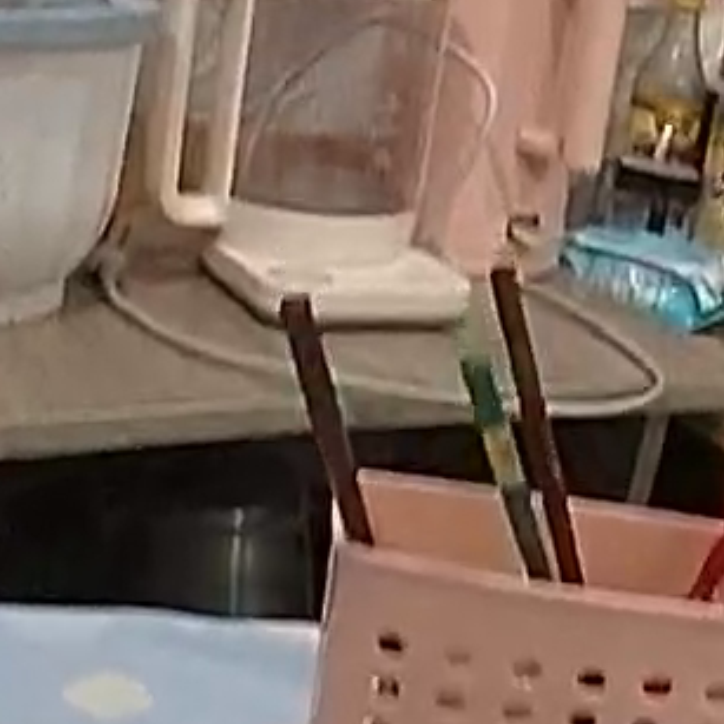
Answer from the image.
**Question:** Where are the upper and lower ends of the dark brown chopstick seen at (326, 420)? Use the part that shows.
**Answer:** (291, 294) and (362, 547)

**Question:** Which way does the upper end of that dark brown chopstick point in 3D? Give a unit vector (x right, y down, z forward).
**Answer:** (-0.21, -0.82, -0.54)

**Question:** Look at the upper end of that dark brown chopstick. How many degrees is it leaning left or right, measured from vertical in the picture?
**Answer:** left by 16 degrees

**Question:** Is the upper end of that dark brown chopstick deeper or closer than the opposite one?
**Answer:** closer

